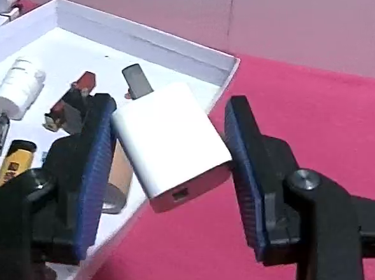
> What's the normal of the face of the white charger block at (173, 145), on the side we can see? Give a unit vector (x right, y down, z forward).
(-0.04, -0.40, -0.92)
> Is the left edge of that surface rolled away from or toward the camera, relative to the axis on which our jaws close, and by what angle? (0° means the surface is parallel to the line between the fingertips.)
Away from the camera by 5 degrees
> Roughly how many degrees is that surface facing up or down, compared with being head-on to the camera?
Up by 23 degrees
